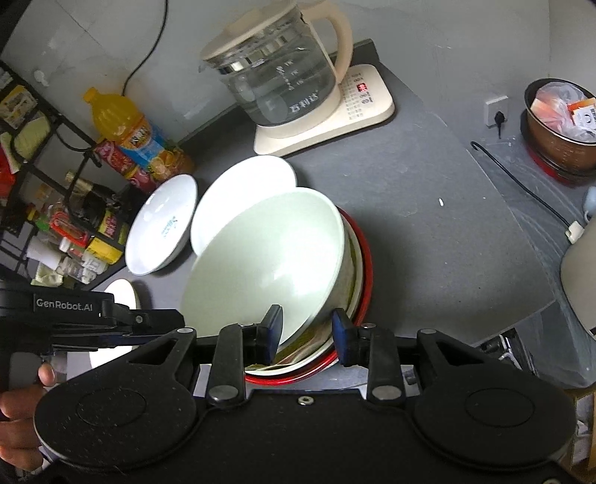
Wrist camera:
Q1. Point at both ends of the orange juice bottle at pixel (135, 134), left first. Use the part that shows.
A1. (89, 88) and (184, 180)

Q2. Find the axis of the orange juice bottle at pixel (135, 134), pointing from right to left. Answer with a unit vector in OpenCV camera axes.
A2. [-0.47, -0.50, -0.73]

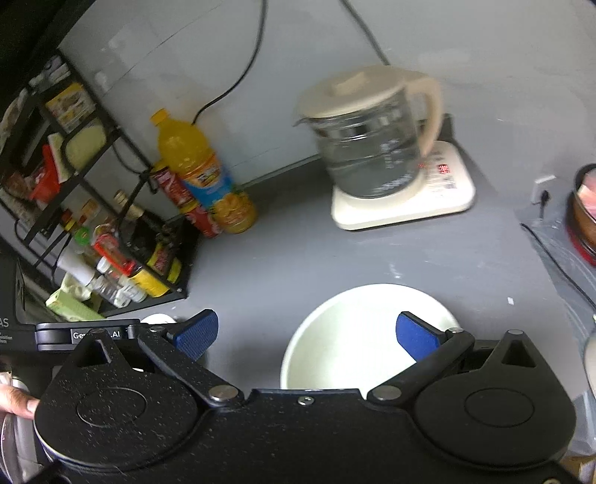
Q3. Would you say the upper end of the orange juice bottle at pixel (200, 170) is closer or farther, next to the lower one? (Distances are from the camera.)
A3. closer

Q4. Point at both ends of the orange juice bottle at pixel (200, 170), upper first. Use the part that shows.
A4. (158, 111) and (245, 230)

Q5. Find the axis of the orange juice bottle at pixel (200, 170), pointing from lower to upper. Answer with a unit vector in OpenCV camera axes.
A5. [-0.43, -0.67, -0.60]

